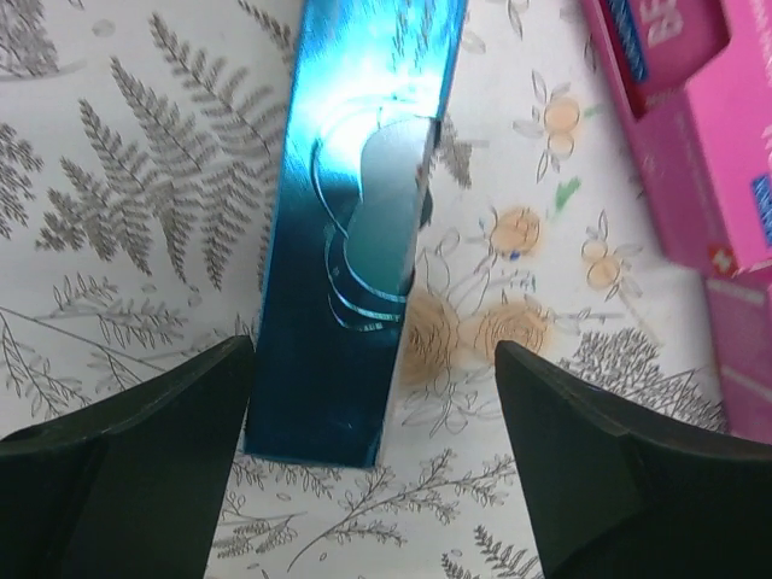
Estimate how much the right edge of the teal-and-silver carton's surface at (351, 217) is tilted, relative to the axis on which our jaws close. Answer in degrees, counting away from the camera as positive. 4
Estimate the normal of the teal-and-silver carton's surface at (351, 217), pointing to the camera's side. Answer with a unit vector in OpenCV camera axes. [0.09, 0.21, -0.97]
